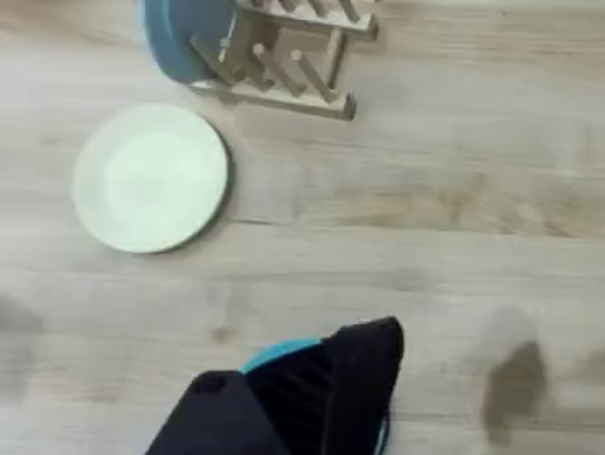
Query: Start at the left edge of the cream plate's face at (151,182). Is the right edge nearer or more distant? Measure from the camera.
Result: nearer
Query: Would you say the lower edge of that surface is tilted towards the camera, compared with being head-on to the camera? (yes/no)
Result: yes
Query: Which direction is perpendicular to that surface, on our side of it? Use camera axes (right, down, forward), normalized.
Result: x=-0.38, y=-0.26, z=-0.89
